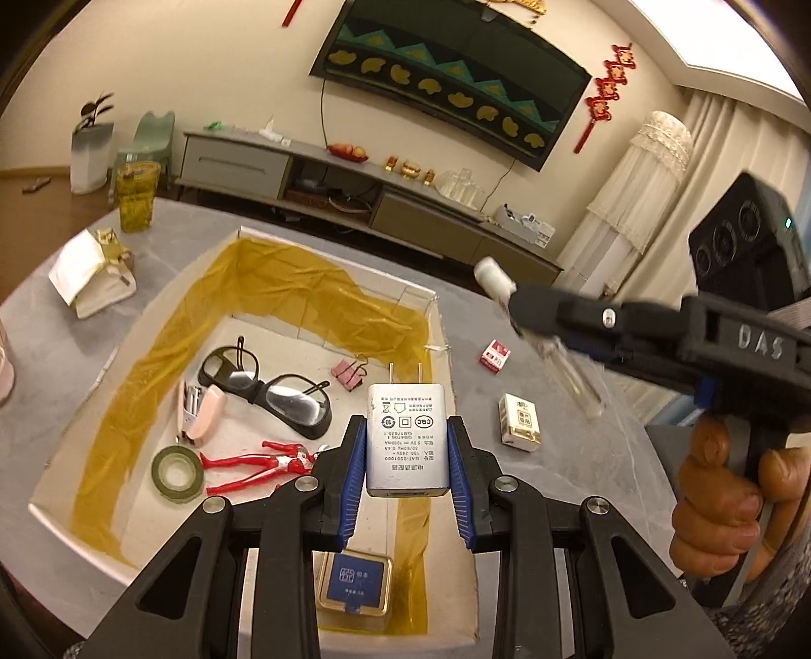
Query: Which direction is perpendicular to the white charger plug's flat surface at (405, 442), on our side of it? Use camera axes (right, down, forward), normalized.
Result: (0.01, -0.59, -0.81)
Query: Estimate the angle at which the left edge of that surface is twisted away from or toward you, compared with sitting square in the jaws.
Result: 0 deg
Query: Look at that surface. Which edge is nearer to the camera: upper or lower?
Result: lower
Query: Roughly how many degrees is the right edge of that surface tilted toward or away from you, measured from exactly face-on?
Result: 1 deg away
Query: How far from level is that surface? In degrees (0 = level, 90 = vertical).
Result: 28 deg
